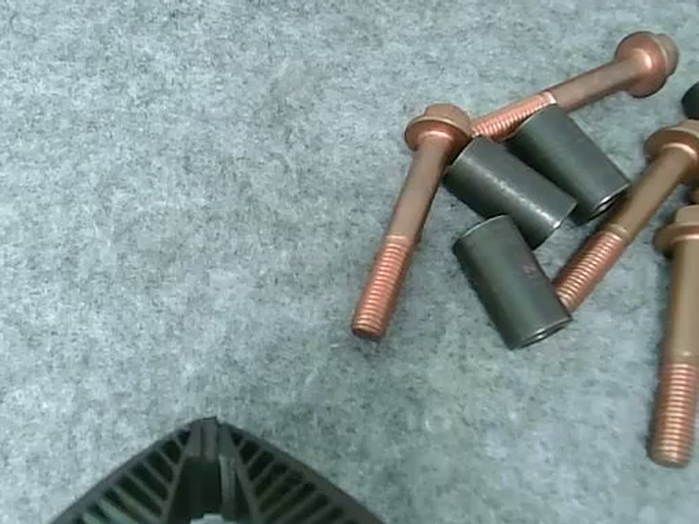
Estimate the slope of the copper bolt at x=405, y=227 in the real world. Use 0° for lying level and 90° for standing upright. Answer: 2 degrees.
